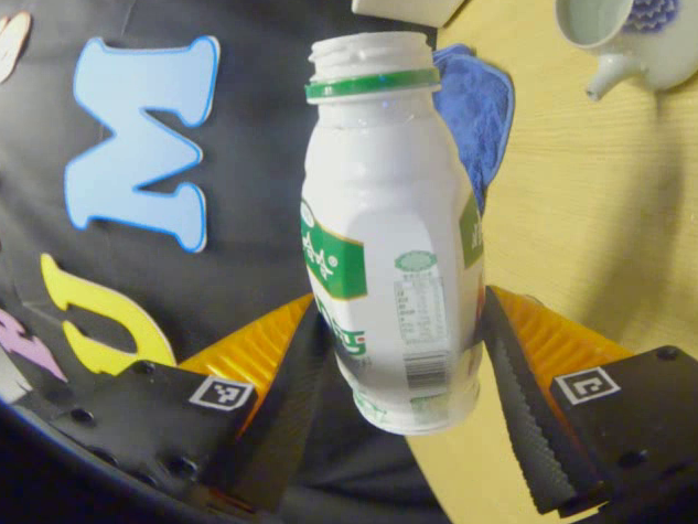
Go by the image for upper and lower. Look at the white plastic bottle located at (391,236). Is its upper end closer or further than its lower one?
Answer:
Closer
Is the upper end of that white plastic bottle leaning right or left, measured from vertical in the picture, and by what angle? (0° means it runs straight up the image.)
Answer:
Left by 5 degrees
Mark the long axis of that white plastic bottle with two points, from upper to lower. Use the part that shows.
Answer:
(374,33) and (410,434)
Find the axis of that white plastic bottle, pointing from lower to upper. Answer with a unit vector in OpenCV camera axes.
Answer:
x=-0.10, y=-0.91, z=-0.41
